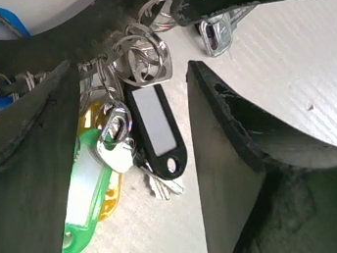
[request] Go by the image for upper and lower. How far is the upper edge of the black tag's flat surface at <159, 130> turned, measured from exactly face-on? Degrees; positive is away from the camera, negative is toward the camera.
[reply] 2
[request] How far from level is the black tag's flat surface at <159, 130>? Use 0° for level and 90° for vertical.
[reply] 6°
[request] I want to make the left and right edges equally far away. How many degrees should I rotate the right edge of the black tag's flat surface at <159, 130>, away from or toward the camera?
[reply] Turn it 34° toward the camera
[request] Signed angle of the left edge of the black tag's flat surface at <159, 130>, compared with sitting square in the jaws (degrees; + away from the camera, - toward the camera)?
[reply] -31
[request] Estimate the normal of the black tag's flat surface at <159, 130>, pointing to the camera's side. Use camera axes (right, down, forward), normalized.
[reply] [0.58, -0.04, -0.82]
